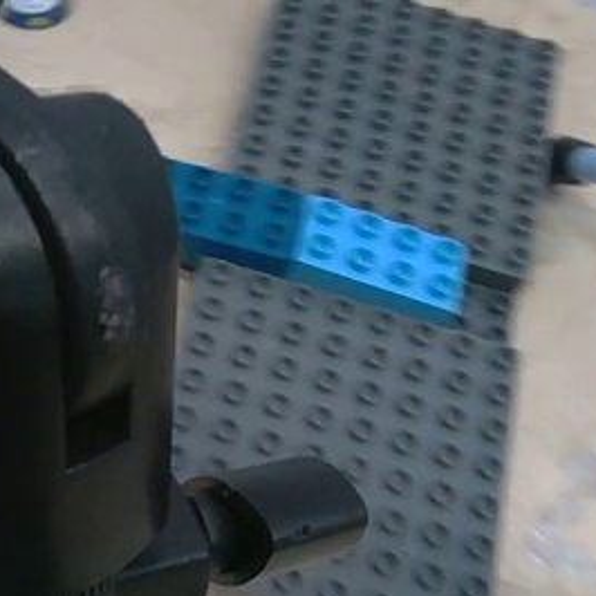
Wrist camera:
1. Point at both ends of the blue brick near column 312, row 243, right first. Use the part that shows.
column 469, row 289 and column 160, row 199
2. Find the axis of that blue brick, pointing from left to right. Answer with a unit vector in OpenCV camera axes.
[0.95, 0.29, 0.14]
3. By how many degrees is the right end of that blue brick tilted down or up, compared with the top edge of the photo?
16° down
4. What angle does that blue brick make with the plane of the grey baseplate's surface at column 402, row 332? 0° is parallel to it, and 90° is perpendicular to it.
1°
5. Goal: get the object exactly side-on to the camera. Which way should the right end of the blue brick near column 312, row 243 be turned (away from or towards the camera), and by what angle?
Turn it 8° towards the camera
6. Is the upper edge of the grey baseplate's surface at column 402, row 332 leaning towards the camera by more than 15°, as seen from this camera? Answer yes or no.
No
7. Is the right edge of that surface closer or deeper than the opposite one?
Deeper
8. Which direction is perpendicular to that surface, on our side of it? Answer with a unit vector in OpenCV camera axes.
[0.28, -0.55, -0.79]
